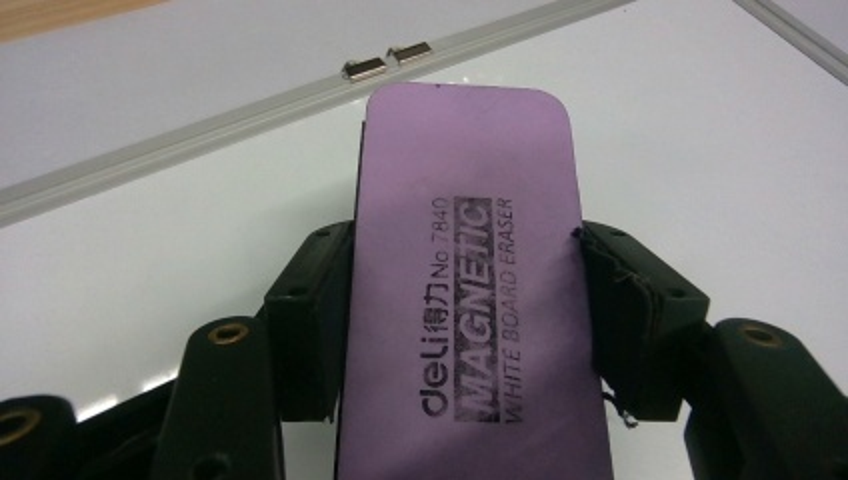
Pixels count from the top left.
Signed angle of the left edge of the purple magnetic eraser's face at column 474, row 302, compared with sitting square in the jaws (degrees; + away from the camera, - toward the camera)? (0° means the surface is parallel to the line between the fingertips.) -3
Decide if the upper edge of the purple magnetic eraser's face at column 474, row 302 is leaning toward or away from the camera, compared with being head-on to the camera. Away from the camera
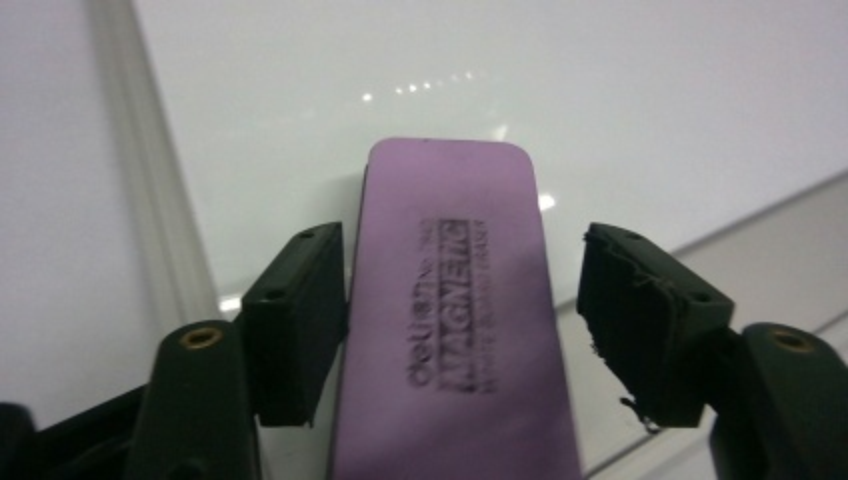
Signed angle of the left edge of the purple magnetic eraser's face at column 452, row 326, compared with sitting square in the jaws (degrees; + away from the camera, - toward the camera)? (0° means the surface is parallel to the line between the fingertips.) -3
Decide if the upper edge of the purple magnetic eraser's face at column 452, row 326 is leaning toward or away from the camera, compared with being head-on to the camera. Away from the camera
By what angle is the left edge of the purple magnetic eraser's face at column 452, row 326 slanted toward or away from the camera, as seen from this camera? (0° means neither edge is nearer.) 6° toward the camera
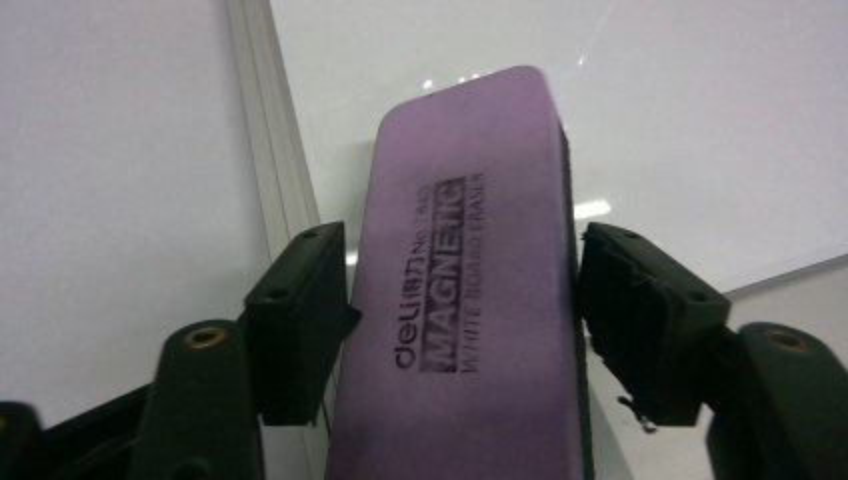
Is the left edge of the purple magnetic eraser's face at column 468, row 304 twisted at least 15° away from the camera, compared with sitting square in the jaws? Yes
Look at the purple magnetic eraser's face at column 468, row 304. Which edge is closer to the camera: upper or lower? The lower edge
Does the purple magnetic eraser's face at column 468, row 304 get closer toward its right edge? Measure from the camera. Yes
